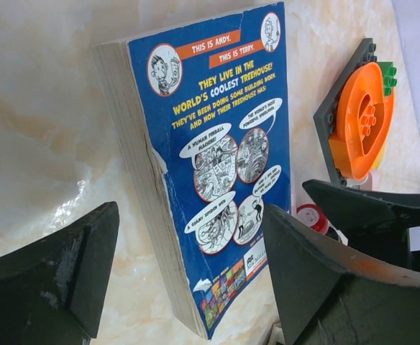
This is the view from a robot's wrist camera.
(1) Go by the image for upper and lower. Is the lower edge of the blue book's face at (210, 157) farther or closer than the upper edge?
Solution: farther
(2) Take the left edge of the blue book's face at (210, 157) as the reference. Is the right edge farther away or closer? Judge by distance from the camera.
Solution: farther away
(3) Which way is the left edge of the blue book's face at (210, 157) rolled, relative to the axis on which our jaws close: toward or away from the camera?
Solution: toward
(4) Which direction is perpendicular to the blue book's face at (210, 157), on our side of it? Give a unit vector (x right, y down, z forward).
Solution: x=0.74, y=0.22, z=-0.63
